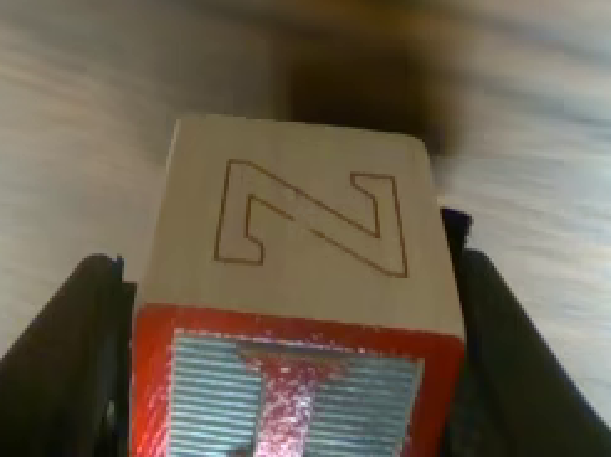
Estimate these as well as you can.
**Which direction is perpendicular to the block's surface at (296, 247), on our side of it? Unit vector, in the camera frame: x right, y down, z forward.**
[0.11, -0.70, -0.71]

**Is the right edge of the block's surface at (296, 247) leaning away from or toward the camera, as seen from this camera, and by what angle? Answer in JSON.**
{"direction": "away", "degrees": 8}

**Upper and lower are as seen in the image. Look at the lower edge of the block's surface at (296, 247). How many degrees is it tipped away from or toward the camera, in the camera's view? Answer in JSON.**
{"direction": "toward", "degrees": 43}

